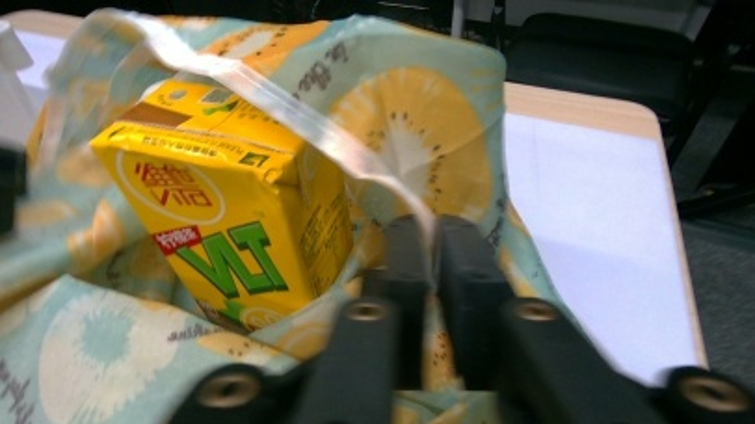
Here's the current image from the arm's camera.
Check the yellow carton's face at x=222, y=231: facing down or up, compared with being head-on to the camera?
Down.
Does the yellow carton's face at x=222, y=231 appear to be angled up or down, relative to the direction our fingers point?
Down.
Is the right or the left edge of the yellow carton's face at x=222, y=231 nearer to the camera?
Right.
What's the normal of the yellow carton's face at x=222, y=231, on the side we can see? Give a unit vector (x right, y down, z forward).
[-0.30, 0.61, -0.73]
